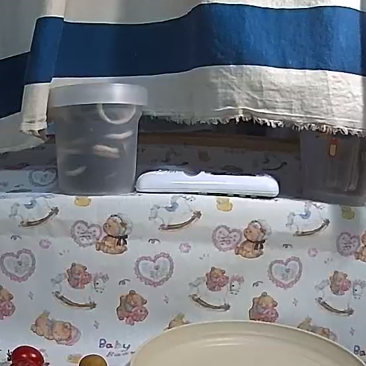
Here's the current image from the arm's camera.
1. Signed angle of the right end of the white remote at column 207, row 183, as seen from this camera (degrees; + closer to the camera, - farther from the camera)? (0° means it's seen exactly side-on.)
0
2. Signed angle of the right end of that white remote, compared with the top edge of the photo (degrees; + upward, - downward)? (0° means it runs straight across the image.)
-3
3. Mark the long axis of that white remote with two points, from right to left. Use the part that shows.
column 279, row 187 and column 136, row 181
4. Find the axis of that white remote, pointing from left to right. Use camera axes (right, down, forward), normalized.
(1.00, 0.03, -0.06)
